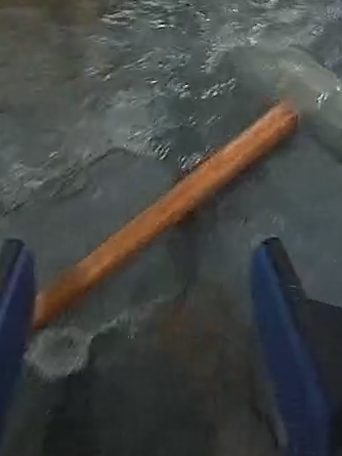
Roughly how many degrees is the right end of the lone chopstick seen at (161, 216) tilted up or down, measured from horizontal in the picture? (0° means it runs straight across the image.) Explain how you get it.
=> Ends: right (294, 109); left (25, 319)
Result: up by 38 degrees
